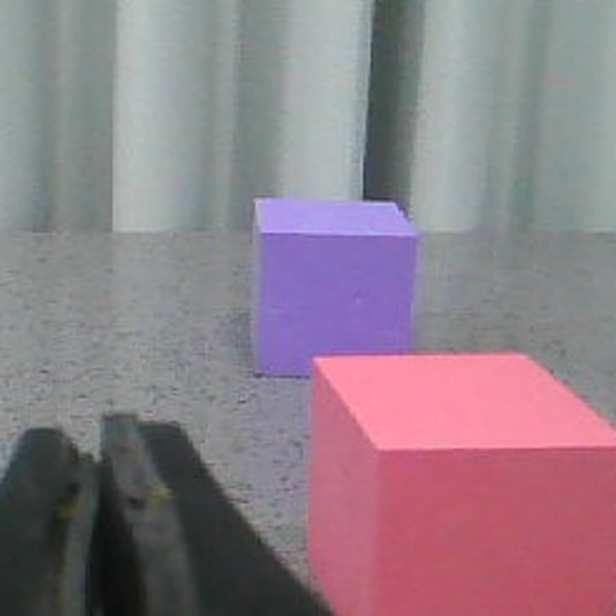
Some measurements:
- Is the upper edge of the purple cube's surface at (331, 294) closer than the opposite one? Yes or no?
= Yes.
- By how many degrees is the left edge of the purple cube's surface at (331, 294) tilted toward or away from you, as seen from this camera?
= Toward by 7°.
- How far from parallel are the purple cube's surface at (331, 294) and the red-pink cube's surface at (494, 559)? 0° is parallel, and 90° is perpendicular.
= 7°.
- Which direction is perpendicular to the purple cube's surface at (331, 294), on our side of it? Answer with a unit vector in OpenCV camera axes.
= (0.09, 0.32, -0.94)
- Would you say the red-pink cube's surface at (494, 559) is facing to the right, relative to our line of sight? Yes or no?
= Yes.
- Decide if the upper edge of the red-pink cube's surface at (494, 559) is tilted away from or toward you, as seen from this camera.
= Toward.
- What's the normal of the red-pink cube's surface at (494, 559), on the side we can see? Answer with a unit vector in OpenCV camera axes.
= (0.21, 0.32, -0.92)
